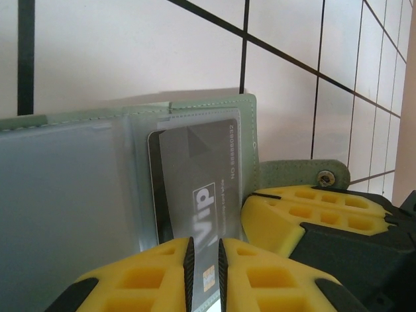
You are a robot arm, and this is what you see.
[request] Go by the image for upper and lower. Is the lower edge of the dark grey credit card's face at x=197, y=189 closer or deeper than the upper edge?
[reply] Deeper.
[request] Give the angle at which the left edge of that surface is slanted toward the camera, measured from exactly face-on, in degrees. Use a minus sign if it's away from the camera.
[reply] 45
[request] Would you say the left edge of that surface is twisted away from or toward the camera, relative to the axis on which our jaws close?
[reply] Toward.
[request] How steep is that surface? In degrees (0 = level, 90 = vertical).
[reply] 1 degree.
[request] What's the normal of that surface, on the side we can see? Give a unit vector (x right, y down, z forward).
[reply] x=0.72, y=0.08, z=-0.69
